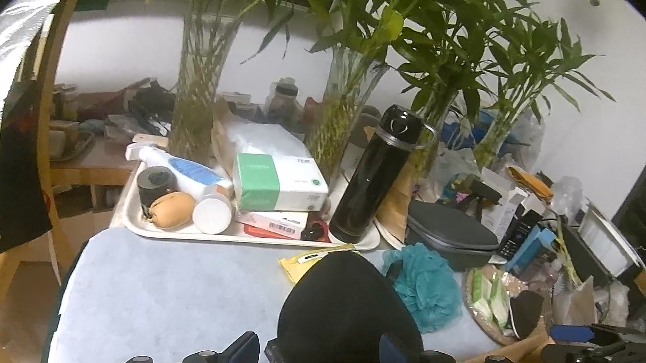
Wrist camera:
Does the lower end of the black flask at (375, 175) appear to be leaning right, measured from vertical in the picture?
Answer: no
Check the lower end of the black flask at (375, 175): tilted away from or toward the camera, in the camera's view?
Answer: away
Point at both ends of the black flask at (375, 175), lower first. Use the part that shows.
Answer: (338, 238) and (411, 111)
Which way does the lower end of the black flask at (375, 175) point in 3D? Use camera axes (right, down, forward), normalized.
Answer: (-0.39, 0.83, 0.41)
